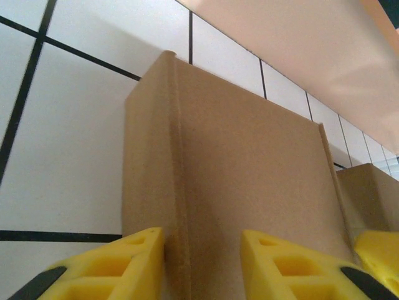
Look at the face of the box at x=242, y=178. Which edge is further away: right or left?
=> the right edge
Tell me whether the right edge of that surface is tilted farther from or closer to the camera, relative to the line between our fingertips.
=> farther
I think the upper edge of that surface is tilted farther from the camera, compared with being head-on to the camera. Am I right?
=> yes
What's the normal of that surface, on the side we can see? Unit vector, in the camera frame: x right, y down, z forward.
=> x=0.60, y=-0.32, z=-0.73
